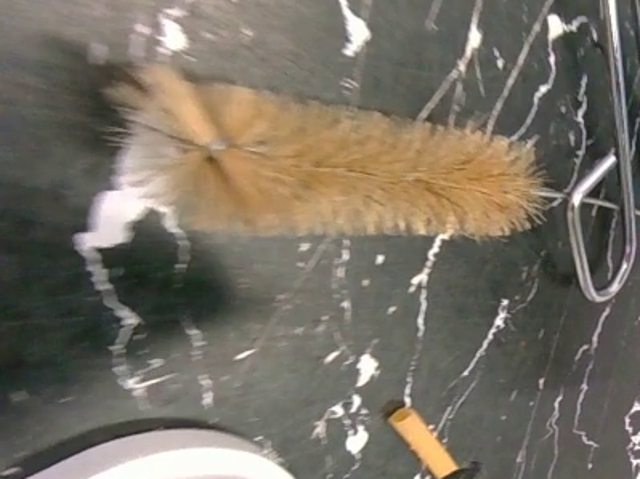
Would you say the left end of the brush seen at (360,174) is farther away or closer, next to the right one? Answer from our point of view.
closer
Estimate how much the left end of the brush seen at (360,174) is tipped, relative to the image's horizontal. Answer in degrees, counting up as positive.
5
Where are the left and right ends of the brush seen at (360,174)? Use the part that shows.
(113,151) and (557,193)
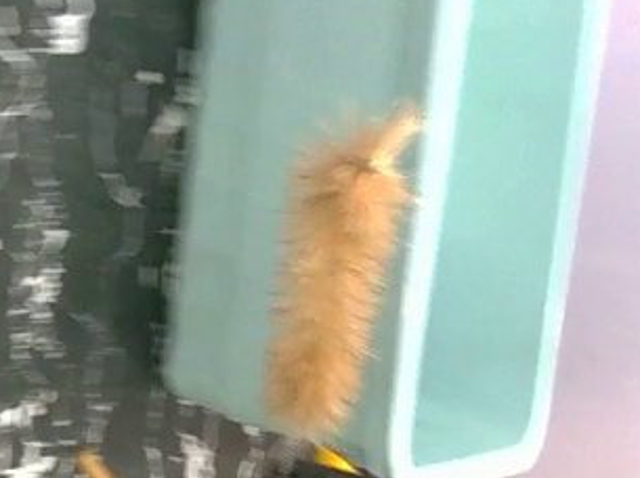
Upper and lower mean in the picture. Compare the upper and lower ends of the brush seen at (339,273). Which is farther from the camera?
the lower end
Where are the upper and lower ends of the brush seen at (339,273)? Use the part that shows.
(379,99) and (300,438)
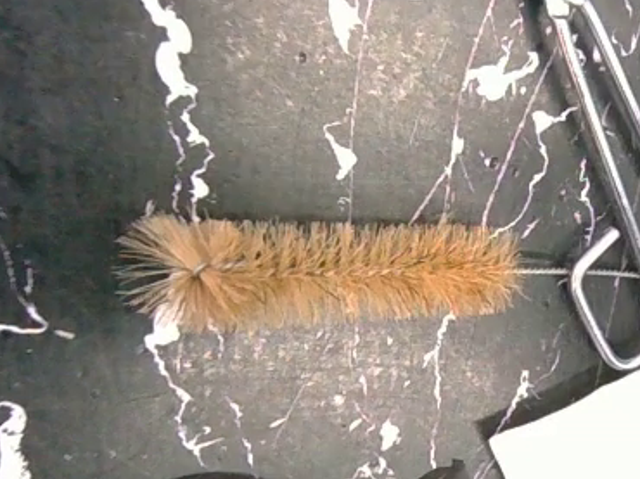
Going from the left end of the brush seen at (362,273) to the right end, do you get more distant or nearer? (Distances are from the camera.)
more distant
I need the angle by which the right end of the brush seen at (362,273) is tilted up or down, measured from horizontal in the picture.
up by 2°
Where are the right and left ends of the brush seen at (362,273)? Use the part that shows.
(566,267) and (119,281)
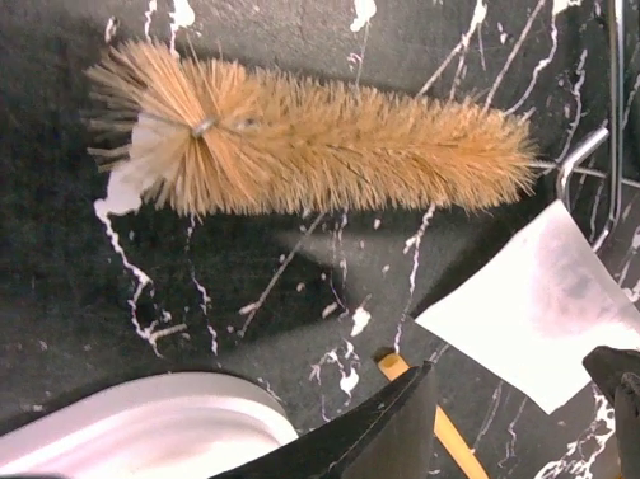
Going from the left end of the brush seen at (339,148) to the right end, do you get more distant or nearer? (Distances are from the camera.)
more distant
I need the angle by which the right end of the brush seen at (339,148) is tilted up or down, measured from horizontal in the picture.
down by 5°
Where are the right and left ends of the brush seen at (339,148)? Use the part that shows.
(536,166) and (89,125)
